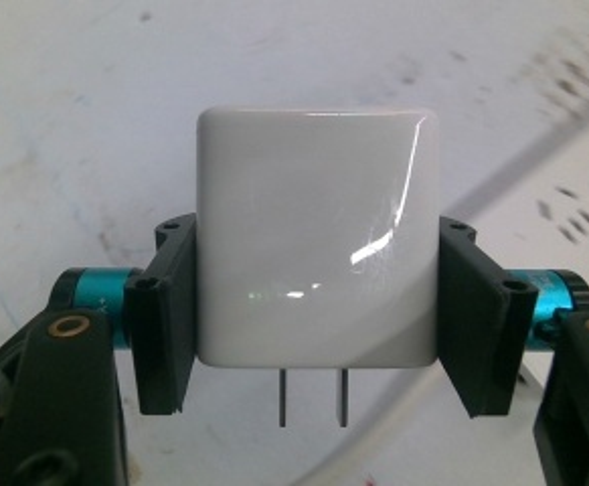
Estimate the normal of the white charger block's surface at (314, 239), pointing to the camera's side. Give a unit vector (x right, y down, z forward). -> [0.05, 0.03, -1.00]
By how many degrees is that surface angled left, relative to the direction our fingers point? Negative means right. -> 0
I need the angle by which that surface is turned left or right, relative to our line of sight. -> 6 deg right
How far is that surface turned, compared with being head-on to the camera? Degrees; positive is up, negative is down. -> -1
